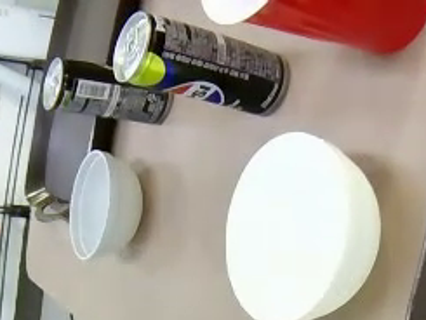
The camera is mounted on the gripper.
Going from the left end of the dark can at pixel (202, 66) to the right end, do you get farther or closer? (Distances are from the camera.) farther
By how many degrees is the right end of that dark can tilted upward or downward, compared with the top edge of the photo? downward by 15°
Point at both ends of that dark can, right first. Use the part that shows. (285, 91) and (117, 45)
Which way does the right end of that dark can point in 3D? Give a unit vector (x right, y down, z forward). x=0.84, y=0.18, z=0.52
